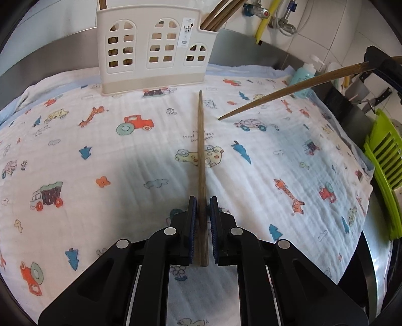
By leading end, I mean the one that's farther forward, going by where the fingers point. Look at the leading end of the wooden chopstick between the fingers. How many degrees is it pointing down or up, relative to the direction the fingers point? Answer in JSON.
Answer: {"direction": "up", "degrees": 40}
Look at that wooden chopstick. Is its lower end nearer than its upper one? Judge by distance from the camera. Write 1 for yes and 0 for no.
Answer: 1
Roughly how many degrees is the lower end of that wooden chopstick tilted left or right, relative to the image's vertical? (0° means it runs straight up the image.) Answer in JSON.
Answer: {"direction": "right", "degrees": 1}
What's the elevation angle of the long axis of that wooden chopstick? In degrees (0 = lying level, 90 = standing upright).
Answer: 1°
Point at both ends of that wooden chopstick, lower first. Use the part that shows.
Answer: (203, 266) and (200, 90)
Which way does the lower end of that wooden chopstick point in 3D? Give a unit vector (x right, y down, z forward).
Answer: x=0.01, y=0.82, z=-0.57
